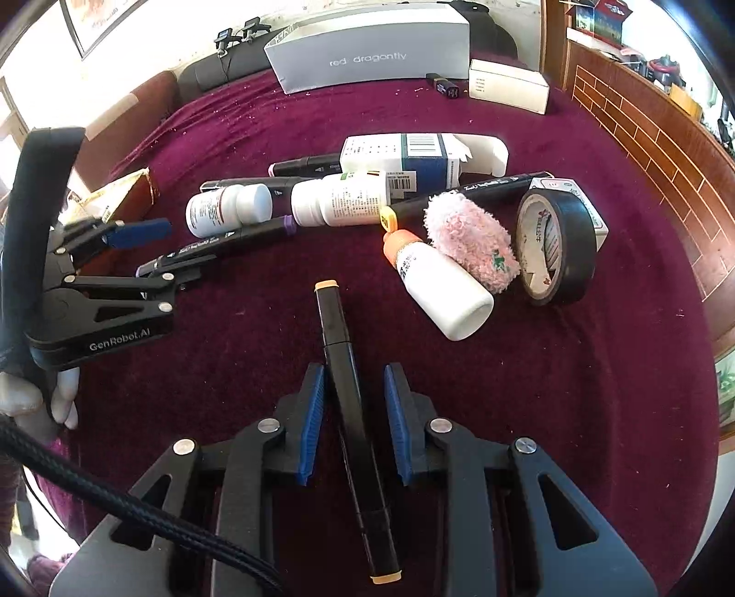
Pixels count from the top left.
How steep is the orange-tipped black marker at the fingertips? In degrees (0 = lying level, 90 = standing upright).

2 degrees

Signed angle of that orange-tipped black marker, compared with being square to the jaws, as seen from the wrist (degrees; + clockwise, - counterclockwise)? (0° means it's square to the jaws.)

-16

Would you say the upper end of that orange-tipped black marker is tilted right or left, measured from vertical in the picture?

left

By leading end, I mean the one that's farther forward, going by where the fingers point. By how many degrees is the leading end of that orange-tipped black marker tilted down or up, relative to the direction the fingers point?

46 degrees up

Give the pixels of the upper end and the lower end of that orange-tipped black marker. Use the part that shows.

column 325, row 280 and column 390, row 582

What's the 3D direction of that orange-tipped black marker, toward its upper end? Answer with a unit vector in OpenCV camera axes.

x=-0.22, y=-0.85, z=0.48

